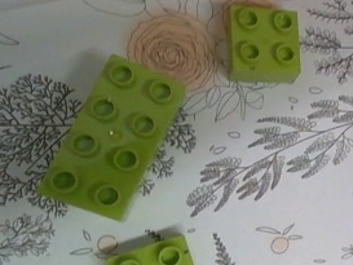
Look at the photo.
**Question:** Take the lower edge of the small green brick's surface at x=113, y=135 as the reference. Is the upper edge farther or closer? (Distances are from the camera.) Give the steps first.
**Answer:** Normal (right, down, forward): (0.00, -0.19, -0.98)
Result: Farther.

